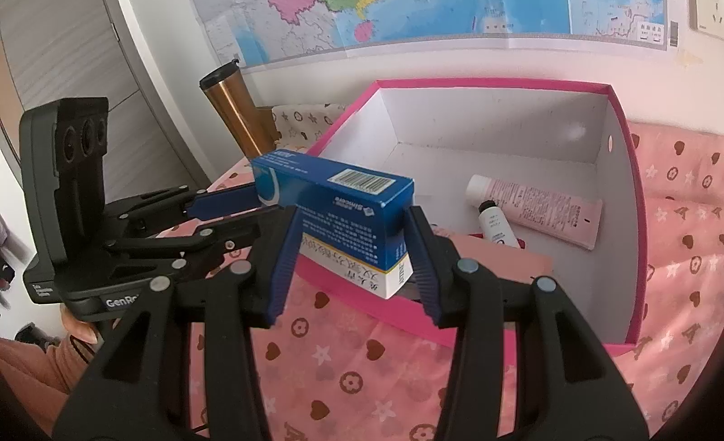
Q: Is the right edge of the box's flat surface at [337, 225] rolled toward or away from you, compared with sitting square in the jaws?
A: toward
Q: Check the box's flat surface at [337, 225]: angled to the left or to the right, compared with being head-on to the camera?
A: left
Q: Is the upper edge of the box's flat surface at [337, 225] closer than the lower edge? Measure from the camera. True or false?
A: true
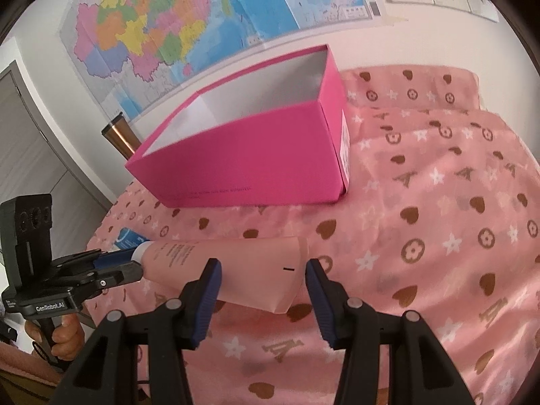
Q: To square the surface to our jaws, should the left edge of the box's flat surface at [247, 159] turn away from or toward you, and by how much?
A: turn it 17 deg toward me
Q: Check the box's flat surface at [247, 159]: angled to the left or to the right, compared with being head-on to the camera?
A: left
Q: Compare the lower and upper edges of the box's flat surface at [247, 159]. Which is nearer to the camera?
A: upper
